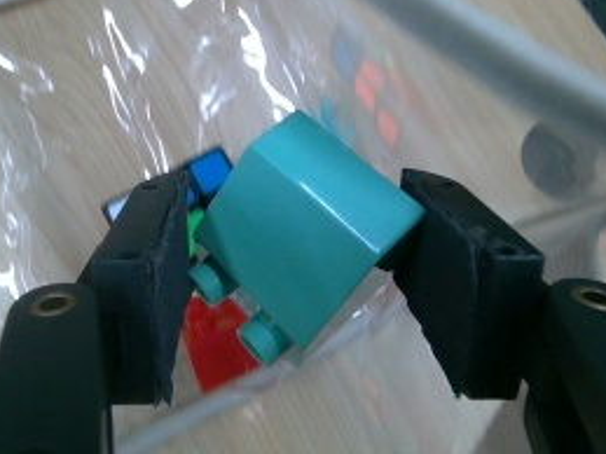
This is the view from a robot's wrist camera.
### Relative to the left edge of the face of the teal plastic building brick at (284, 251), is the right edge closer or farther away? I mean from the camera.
Closer

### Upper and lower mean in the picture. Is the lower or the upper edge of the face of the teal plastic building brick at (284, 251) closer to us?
Upper

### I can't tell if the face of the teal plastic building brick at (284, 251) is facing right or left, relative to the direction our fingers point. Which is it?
Left

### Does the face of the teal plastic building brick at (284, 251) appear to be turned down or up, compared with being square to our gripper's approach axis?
Up

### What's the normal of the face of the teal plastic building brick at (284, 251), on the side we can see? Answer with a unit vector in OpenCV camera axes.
[-0.41, 0.18, -0.90]

